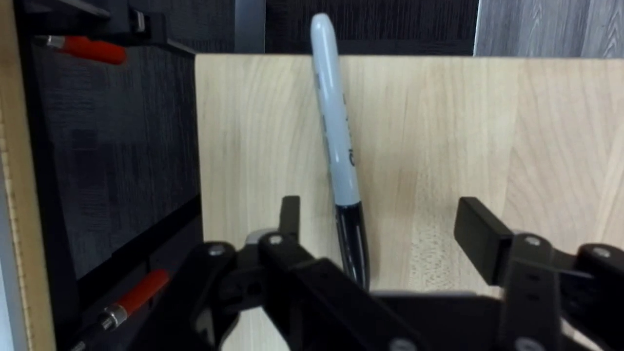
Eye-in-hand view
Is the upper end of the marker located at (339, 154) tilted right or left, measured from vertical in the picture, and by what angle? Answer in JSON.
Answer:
{"direction": "left", "degrees": 9}
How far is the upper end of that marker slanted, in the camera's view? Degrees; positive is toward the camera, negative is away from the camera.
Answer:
7
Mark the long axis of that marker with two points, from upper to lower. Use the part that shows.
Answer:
(318, 13) and (360, 290)
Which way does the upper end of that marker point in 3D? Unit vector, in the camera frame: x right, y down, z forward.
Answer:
x=-0.16, y=-0.98, z=-0.15
